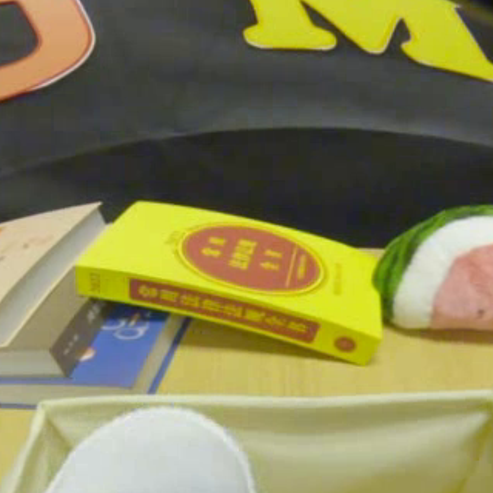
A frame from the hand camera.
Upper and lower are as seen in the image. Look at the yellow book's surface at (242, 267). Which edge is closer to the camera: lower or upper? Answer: lower
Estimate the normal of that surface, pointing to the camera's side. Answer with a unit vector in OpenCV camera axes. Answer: [0.18, -0.83, -0.52]
